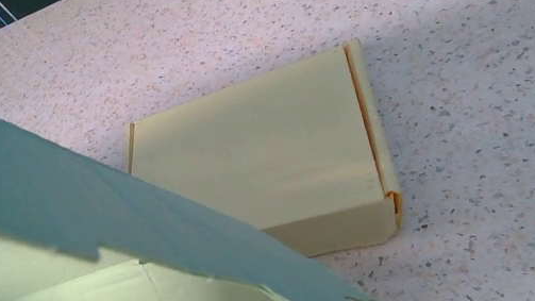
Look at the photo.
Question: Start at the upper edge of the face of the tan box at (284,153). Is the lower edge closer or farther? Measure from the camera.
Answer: Closer

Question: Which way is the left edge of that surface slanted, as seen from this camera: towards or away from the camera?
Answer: Away from the camera

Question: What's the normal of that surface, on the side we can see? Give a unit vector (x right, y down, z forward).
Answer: [-0.32, -0.52, -0.79]

